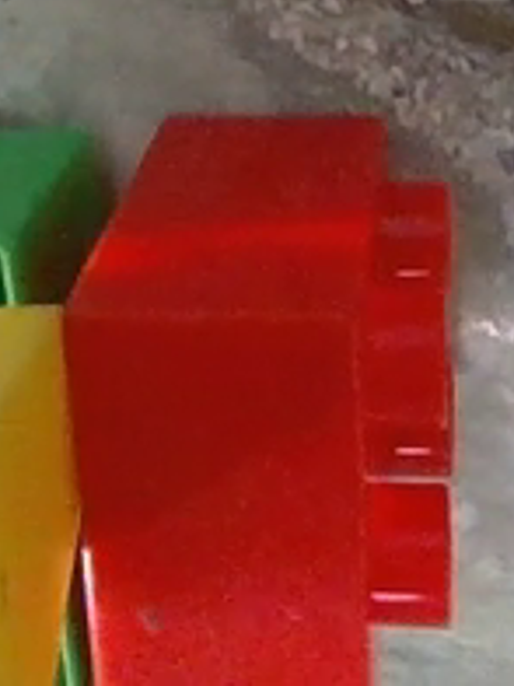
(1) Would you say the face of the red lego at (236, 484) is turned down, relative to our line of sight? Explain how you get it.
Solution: Normal (right, down, forward): (-0.10, 0.56, -0.82)
Result: Yes.
